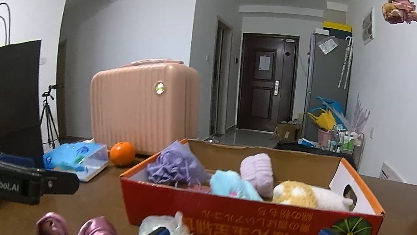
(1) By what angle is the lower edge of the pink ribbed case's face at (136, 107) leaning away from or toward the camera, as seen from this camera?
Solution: 6° away from the camera
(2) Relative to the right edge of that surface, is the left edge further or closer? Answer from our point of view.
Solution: further
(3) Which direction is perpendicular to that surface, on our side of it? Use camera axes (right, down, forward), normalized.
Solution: [-0.34, 0.11, -0.93]
